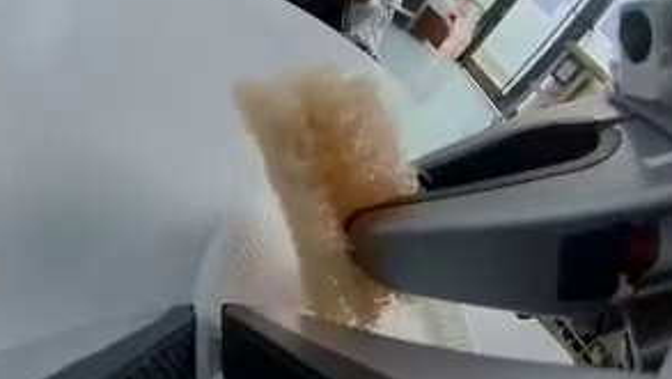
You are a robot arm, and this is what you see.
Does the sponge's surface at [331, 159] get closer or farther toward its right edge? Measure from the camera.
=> Farther.
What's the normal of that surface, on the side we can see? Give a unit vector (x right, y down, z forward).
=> [0.33, 0.18, -0.93]
